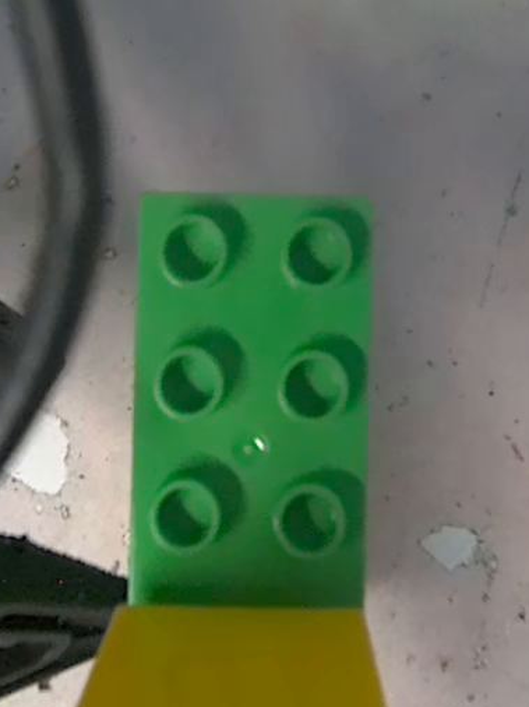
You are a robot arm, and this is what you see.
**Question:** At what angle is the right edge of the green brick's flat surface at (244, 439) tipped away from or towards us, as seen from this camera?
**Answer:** 1° away from us

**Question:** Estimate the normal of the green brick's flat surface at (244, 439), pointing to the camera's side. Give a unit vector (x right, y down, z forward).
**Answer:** [0.04, 0.02, -1.00]

